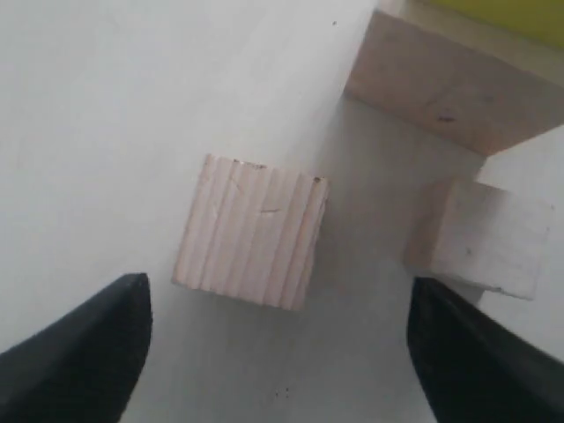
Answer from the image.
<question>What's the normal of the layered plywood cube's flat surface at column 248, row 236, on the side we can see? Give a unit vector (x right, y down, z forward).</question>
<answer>[-0.01, -0.10, -0.99]</answer>
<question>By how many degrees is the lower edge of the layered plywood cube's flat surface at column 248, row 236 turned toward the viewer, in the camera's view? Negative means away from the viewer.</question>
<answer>3</answer>
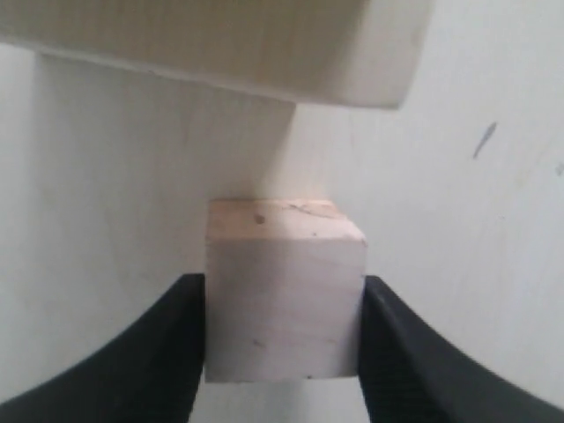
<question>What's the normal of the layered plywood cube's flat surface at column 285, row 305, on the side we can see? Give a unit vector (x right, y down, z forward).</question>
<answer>[0.14, 0.19, -0.97]</answer>
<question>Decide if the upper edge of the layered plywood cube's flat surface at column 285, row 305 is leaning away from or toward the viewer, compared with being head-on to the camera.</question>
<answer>toward</answer>
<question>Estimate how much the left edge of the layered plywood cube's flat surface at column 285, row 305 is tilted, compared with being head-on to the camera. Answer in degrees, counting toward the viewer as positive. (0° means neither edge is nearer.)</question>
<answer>9</answer>
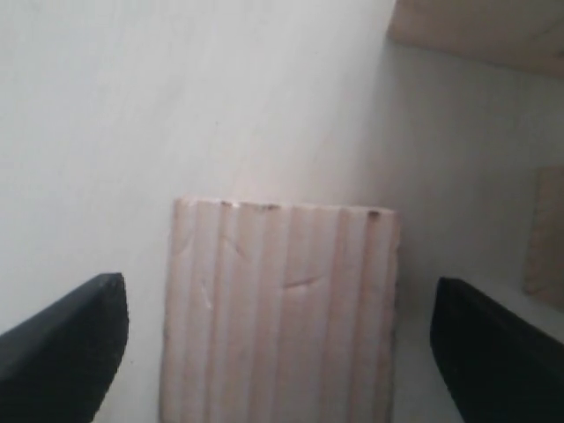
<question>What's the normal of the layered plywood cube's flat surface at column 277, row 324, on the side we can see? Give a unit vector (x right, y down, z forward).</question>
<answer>[-0.13, 0.02, -0.99]</answer>
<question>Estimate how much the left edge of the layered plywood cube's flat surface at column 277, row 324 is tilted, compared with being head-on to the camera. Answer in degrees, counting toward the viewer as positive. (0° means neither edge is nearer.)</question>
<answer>-8</answer>
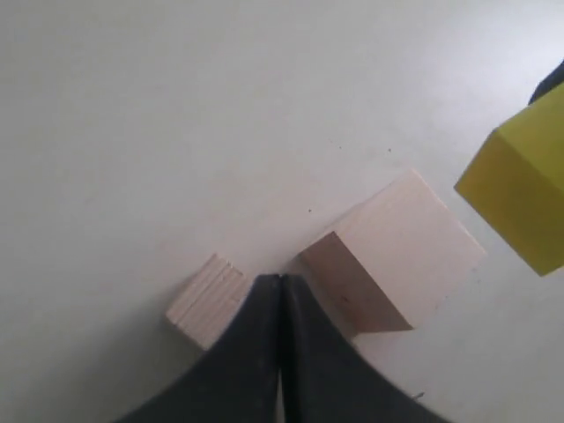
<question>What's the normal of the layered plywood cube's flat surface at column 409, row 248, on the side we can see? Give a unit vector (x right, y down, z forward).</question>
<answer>[0.21, -0.29, -0.93]</answer>
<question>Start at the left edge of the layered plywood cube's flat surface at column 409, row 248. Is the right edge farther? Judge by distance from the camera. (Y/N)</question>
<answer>Y</answer>
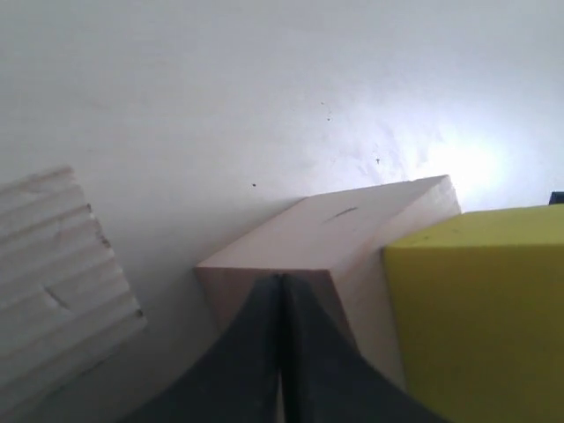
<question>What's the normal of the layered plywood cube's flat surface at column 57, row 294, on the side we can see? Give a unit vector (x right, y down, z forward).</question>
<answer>[0.66, -0.09, -0.75]</answer>
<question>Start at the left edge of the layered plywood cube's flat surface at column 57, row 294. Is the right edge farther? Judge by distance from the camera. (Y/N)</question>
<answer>Y</answer>
